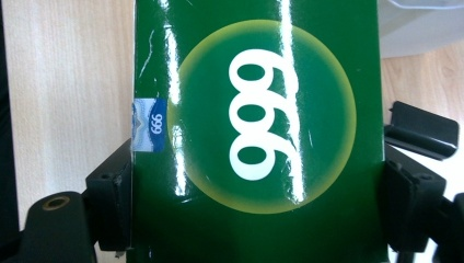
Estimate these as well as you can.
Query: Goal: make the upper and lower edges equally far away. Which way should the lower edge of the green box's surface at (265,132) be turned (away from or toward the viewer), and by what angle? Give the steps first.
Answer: Normal (right, down, forward): [0.03, -0.03, -1.00]
Result: turn it 1° away from the viewer
